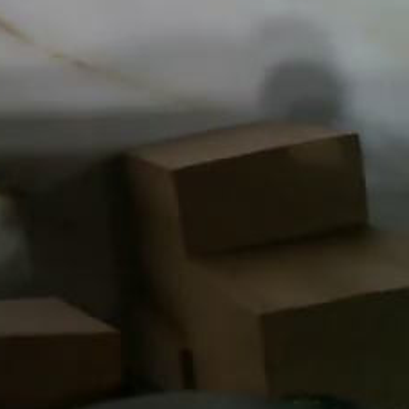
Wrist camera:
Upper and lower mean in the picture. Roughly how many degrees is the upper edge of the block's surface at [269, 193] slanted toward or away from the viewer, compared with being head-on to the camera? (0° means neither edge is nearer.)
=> toward by 6°
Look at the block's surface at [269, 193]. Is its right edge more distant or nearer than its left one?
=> more distant
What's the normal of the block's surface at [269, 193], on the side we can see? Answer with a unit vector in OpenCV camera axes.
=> x=0.35, y=0.10, z=-0.93
